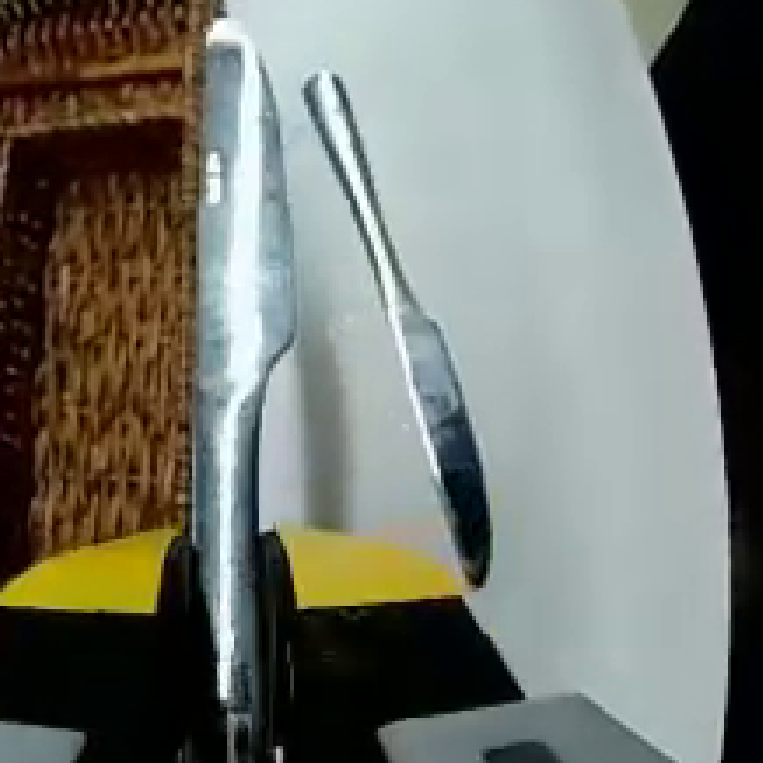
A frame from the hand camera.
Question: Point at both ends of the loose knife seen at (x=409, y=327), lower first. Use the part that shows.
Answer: (x=491, y=582) and (x=313, y=74)

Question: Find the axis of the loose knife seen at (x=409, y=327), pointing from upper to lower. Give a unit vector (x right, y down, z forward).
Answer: [0.31, 0.94, -0.16]

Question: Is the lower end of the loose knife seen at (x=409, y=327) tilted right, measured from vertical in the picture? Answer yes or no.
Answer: Yes

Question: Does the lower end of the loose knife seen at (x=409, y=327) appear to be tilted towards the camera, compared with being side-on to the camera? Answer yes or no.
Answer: Yes

